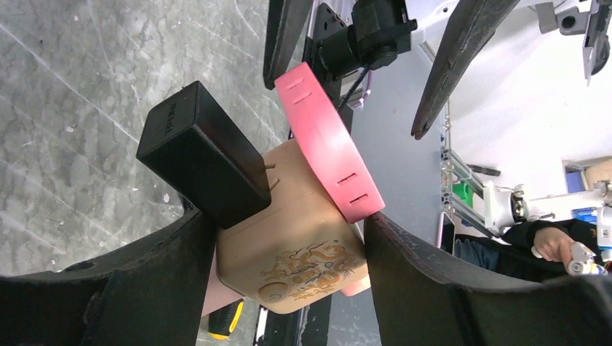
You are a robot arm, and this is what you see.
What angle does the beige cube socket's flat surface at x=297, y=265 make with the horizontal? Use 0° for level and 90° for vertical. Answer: 49°
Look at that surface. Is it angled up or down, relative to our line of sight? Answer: down
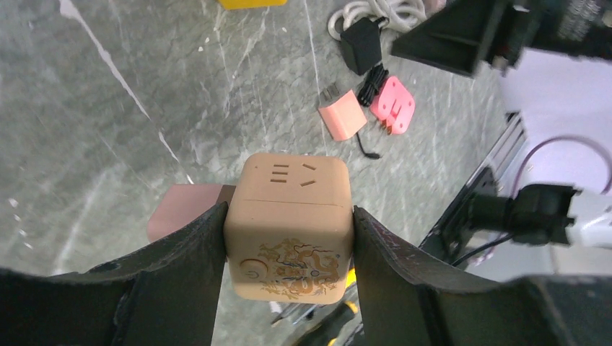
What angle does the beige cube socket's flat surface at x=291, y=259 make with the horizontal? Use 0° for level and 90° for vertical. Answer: 47°
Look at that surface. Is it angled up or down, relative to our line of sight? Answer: down
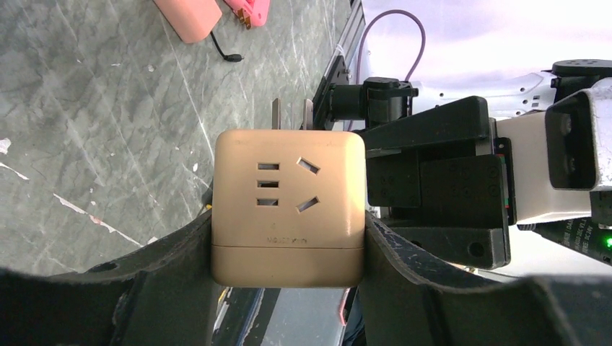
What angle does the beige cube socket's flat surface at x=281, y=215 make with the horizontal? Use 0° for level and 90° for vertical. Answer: 64°
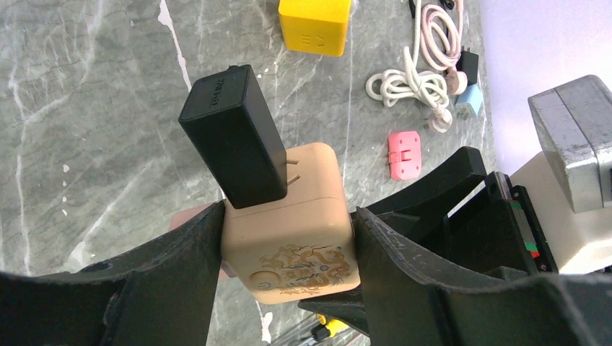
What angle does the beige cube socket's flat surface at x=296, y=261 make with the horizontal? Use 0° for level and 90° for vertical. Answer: 47°
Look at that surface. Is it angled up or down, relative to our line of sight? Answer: down
